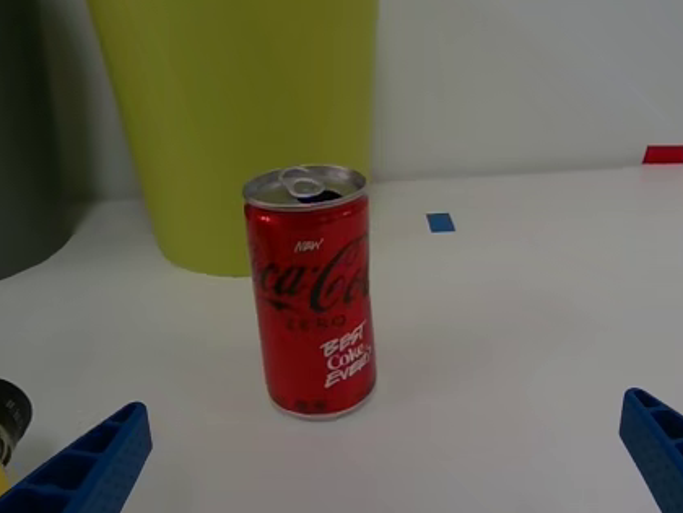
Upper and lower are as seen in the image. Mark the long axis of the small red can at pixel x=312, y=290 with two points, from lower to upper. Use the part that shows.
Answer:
x=322, y=418 and x=302, y=166
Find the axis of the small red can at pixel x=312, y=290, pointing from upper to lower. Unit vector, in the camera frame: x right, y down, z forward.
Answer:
x=0.05, y=0.90, z=0.43
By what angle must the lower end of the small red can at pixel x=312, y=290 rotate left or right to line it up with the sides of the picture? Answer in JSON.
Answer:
{"turn": "left", "degrees": 5}
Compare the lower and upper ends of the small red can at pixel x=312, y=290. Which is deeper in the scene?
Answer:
lower
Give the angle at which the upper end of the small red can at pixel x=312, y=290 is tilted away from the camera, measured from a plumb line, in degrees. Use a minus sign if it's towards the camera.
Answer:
0
